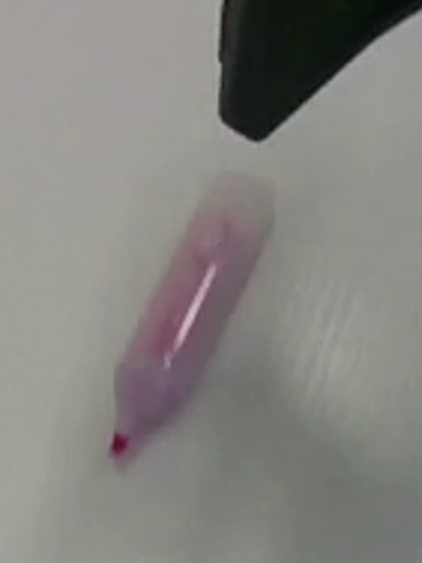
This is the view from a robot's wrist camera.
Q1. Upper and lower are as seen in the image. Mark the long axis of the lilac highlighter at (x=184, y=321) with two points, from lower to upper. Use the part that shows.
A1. (x=114, y=456) and (x=258, y=178)

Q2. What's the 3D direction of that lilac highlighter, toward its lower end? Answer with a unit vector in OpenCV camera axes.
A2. x=-0.40, y=0.76, z=-0.51

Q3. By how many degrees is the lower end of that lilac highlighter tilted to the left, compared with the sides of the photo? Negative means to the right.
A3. 27

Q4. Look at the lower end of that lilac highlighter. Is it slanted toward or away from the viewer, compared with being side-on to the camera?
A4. Toward

